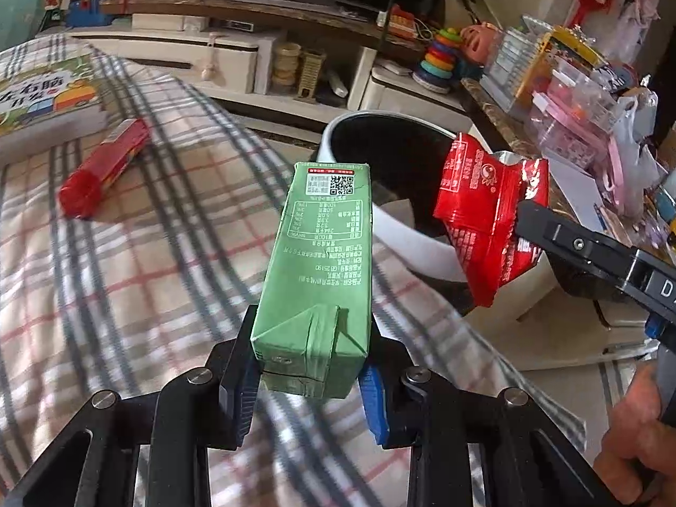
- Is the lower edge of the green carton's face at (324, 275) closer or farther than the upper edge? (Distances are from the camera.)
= closer
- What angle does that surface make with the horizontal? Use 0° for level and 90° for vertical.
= 16 deg
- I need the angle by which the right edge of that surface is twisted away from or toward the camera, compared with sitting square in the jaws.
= 3 deg toward
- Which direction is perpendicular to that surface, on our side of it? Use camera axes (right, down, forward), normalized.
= x=0.03, y=-0.63, z=-0.77
